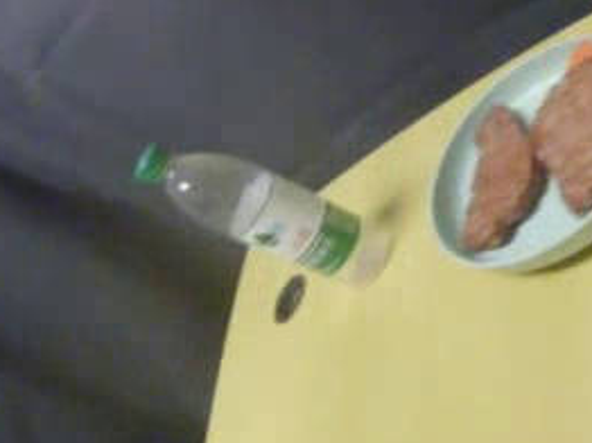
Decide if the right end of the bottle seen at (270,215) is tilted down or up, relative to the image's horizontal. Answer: down
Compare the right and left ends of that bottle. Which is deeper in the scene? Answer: right
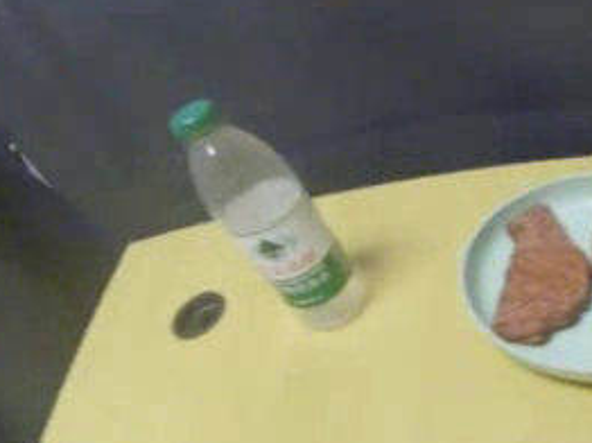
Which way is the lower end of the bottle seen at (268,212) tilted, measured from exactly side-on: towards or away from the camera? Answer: away
